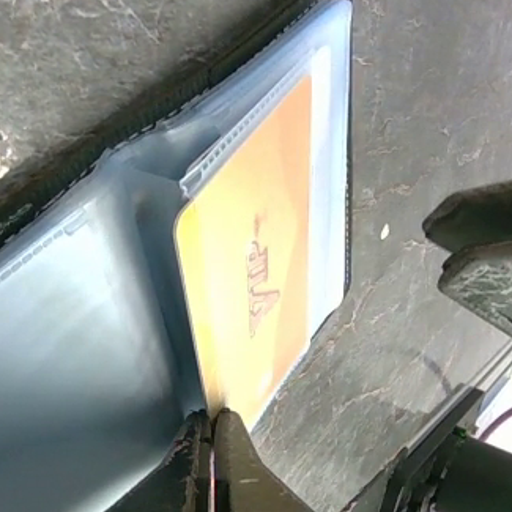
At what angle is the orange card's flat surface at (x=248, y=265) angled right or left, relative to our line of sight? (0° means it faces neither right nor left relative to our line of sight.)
right by 63 degrees
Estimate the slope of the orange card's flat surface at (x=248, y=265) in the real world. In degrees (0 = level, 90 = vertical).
5 degrees
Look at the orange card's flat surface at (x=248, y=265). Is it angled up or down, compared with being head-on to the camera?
down
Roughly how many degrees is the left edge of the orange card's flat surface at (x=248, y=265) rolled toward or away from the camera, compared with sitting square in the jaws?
toward the camera by 57 degrees
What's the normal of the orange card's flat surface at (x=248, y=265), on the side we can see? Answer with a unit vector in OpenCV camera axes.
[0.86, 0.26, -0.43]
